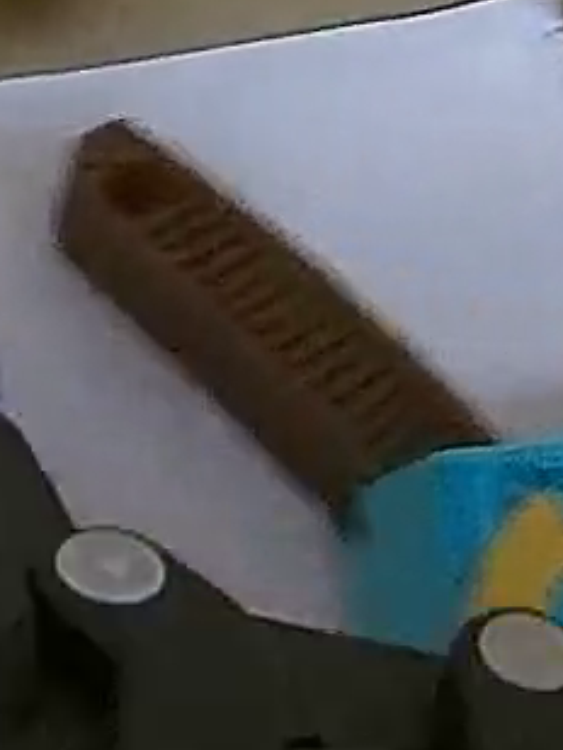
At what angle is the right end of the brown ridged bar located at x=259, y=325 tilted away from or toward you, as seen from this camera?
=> 25 degrees toward me
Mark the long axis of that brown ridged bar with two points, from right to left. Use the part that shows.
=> x=440, y=502 and x=71, y=150
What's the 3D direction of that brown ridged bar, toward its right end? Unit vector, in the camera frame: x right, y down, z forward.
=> x=0.68, y=0.63, z=-0.38
